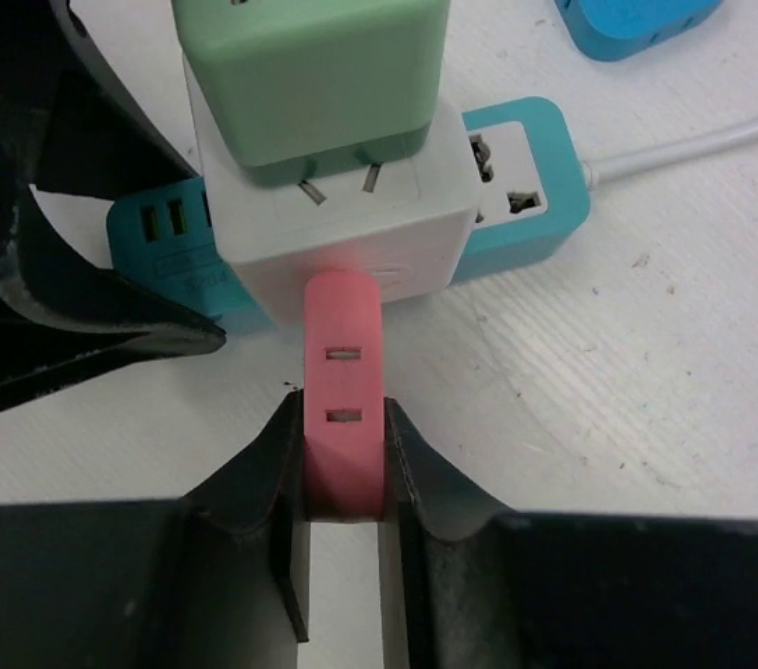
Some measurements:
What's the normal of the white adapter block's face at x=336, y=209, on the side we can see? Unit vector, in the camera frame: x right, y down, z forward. (0.02, -0.13, -0.99)
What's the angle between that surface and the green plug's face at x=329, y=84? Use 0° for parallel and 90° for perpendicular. 80°
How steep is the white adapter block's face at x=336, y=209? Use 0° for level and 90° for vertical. 7°
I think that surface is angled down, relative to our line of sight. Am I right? no
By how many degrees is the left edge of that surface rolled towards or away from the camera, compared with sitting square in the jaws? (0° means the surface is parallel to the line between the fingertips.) 2° away
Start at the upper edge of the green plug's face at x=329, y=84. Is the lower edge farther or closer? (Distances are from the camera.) farther
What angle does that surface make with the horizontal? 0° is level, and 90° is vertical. 77°
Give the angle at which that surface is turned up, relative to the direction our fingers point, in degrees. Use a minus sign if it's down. -23
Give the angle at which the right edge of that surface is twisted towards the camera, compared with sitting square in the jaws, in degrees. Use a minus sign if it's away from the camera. -12
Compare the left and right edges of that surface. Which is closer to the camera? left
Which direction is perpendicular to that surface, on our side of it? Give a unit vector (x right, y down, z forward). (0.22, 0.93, -0.28)
